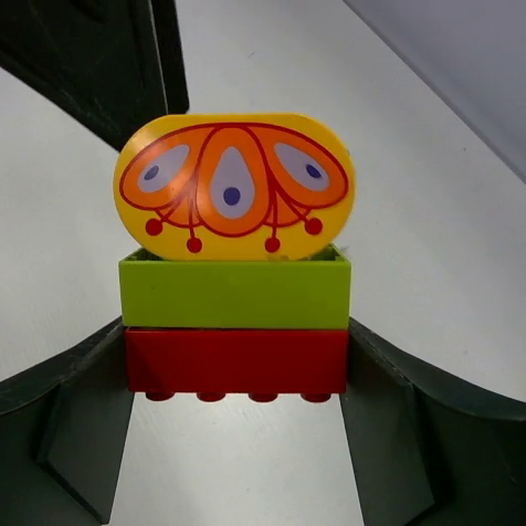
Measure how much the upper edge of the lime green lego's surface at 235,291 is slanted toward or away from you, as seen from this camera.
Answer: 19° toward me.
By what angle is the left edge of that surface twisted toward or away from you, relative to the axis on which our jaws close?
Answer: 1° away from me.
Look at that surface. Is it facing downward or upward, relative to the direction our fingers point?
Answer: Upward.
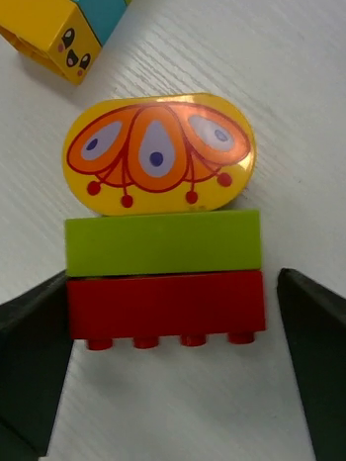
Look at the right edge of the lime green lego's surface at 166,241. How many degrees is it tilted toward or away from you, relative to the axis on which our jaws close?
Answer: 3° toward me.
